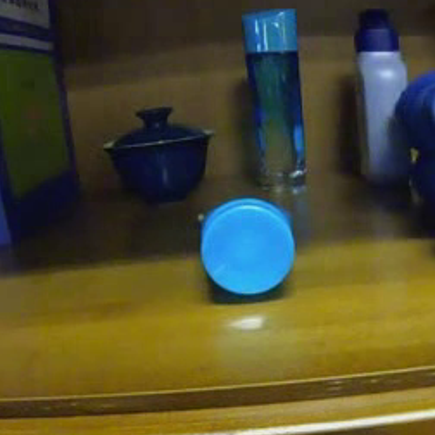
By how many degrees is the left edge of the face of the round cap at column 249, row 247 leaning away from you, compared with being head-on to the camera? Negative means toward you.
0
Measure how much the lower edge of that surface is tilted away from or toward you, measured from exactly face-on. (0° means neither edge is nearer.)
away by 6°
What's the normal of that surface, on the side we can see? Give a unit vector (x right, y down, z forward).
[-0.06, 0.05, -1.00]
